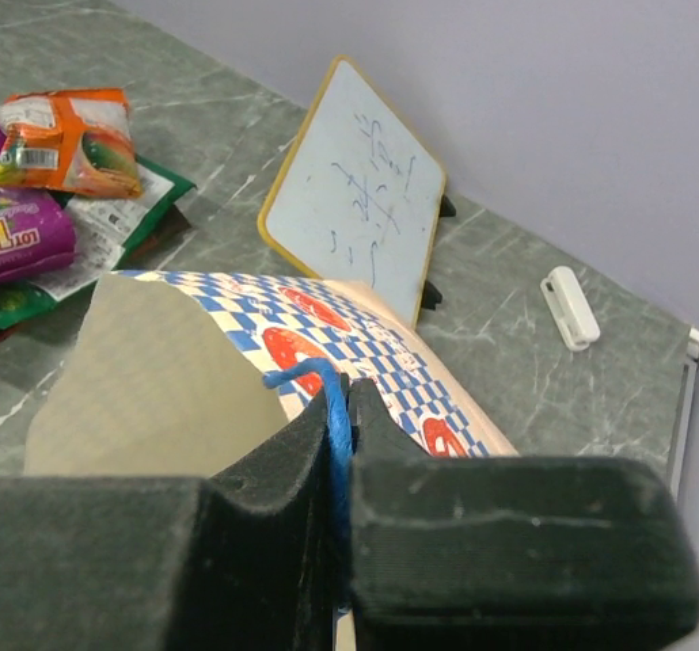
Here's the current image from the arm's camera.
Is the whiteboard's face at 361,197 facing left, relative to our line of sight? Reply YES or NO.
NO
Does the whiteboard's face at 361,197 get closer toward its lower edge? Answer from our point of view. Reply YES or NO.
YES
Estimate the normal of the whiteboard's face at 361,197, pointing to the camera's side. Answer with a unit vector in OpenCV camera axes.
(0.69, -0.25, -0.68)
